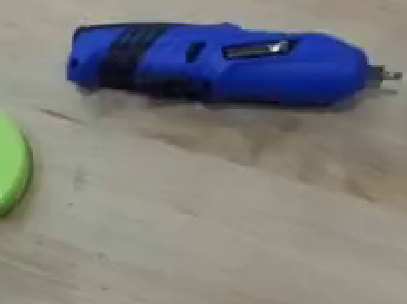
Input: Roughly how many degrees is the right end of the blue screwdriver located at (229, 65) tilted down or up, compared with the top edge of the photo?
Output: Down by 3 deg.
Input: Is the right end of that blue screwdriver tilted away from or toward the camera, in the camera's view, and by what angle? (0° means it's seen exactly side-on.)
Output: Toward the camera by 3 deg.
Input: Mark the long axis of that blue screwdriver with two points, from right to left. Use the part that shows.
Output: (400, 75) and (67, 55)
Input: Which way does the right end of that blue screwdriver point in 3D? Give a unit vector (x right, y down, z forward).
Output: [0.99, 0.10, -0.07]
